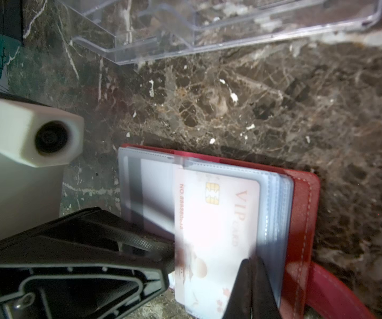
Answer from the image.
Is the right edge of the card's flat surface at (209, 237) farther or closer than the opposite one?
closer
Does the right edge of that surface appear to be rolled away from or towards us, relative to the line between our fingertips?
towards us
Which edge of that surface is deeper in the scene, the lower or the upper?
the lower edge
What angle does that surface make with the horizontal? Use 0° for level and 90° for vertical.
7 degrees
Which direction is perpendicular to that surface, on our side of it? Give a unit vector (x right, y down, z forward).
(-0.65, 0.09, -0.75)
